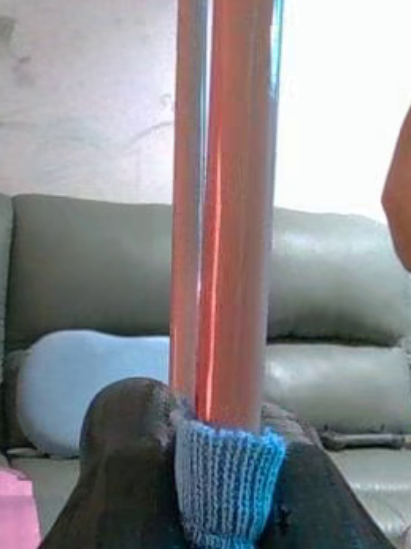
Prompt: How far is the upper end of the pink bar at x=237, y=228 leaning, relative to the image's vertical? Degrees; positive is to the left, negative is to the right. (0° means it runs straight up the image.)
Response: -3

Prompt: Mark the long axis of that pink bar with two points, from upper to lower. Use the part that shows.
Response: x=250, y=0 and x=225, y=427

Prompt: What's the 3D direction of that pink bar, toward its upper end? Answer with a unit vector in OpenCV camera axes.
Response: x=0.05, y=-1.00, z=0.03

